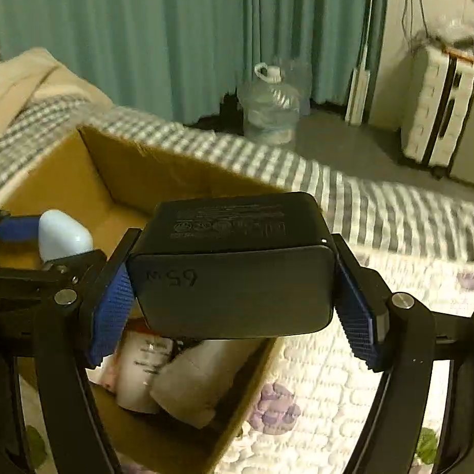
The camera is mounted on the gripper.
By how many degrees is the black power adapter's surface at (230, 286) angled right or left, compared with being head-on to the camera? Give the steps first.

Normal (right, down, forward): [-0.05, 0.52, -0.86]
Result: 5 deg left

